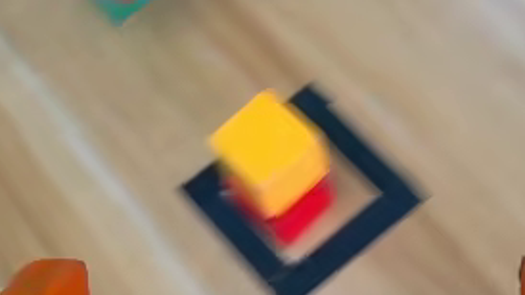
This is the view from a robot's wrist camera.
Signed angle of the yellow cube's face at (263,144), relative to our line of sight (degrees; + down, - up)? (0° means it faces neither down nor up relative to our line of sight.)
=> -26
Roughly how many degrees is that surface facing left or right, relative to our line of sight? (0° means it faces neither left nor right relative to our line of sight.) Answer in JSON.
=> {"direction": "left", "degrees": 11}
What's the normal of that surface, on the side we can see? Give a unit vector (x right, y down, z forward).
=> [-0.17, -0.43, -0.89]
